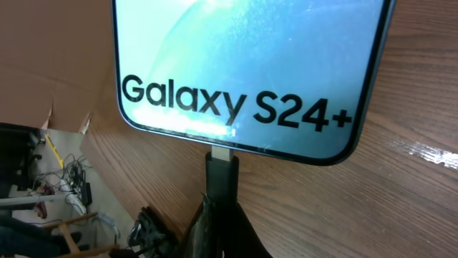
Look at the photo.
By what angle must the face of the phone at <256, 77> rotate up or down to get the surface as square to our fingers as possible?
turn it down by 9°

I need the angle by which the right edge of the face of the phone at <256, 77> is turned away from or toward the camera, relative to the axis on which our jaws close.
toward the camera by 14°

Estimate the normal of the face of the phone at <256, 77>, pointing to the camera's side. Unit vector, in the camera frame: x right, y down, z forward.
(-0.24, 0.26, -0.93)

